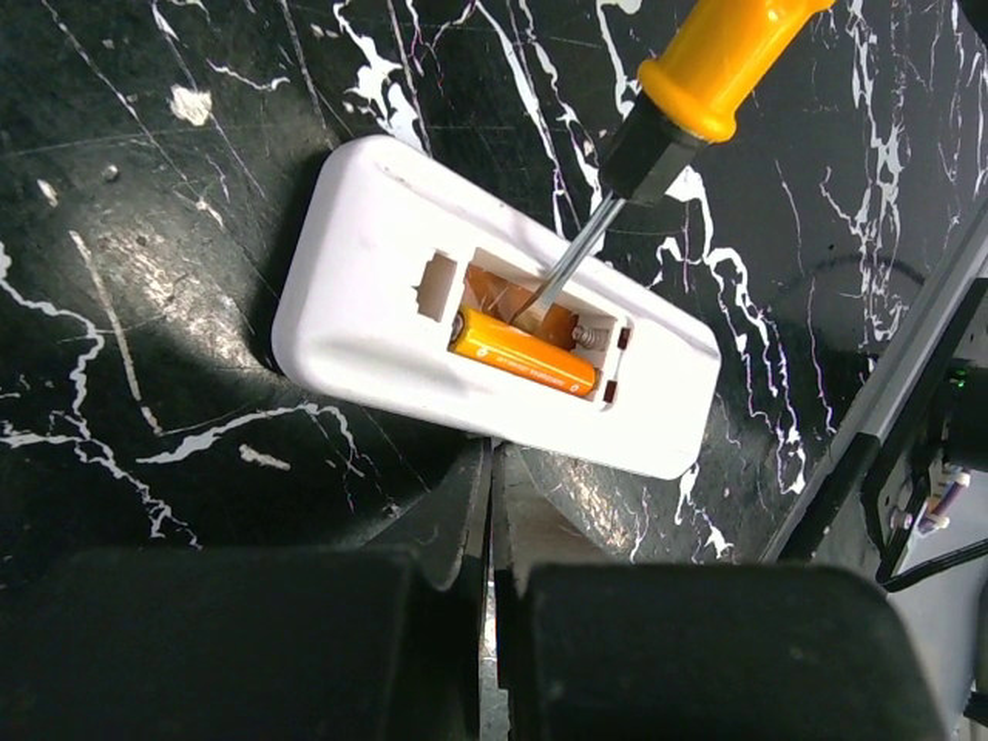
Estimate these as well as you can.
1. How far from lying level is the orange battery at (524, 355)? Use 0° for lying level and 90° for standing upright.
1 degree
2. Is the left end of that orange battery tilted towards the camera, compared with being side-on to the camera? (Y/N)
Y
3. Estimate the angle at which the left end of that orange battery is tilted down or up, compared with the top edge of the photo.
Up by 22 degrees
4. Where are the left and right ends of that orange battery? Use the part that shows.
(452, 326) and (596, 383)
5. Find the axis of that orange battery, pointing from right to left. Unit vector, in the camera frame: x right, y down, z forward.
x=-0.74, y=-0.26, z=-0.62
